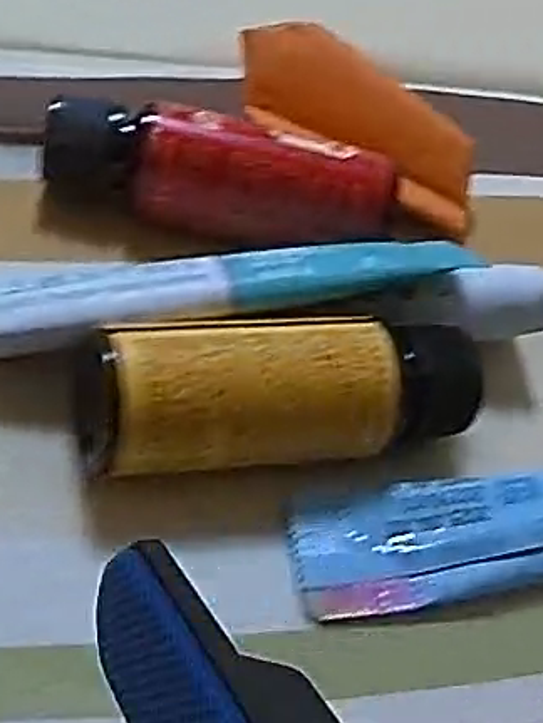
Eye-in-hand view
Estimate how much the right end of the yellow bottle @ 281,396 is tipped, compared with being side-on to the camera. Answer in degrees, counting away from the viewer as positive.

27

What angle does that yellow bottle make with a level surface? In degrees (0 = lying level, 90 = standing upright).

0°.

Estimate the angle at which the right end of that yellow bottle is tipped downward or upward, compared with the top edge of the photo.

5° upward.

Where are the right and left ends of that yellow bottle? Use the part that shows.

486,375 and 72,412

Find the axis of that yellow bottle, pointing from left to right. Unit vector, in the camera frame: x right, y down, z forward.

x=0.90, y=-0.06, z=0.42

